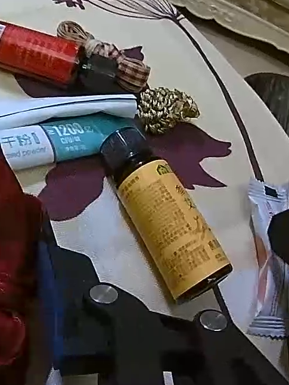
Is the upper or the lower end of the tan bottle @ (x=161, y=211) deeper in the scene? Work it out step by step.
Ends: lower (x=204, y=291); upper (x=113, y=132)
Axis, upper to lower (right, down, forward): [0.48, 0.79, -0.38]
Result: the upper end

